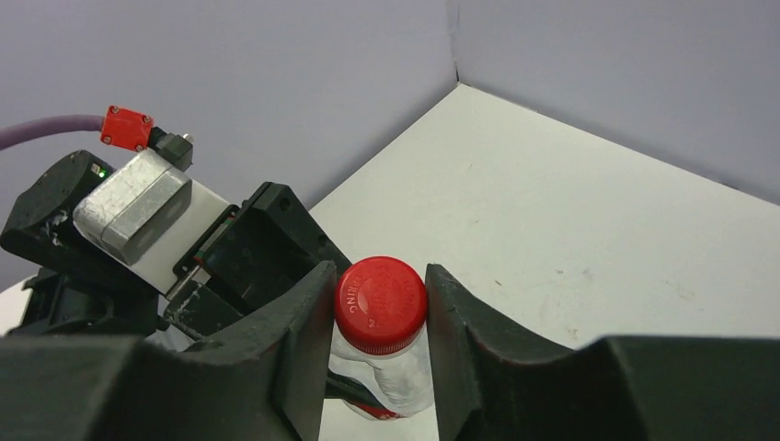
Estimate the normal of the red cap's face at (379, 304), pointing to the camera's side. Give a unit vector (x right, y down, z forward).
[-0.01, -0.54, -0.84]
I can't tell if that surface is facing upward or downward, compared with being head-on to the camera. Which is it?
Upward.
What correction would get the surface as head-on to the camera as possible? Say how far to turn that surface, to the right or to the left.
Turn it to the right by 2 deg.
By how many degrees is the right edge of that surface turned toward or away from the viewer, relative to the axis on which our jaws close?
Toward the viewer by 1 deg.
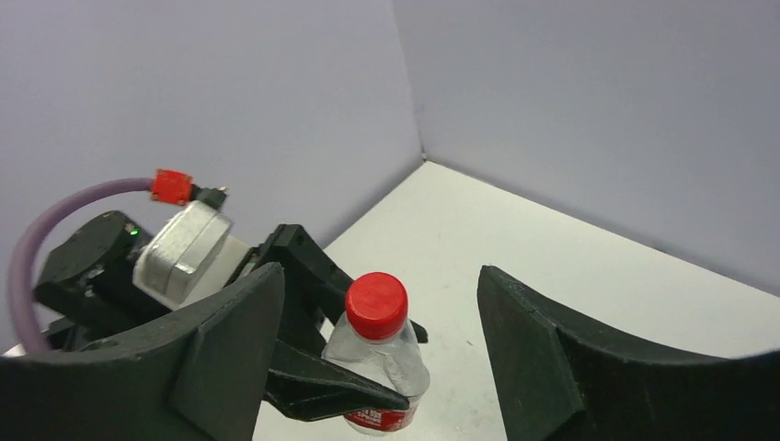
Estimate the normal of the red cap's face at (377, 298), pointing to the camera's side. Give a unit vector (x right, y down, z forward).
[-0.01, -0.64, -0.77]
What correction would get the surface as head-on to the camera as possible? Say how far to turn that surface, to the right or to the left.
Turn it to the right by 2 deg.
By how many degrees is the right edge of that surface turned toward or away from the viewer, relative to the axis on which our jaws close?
Toward the viewer by 1 deg.
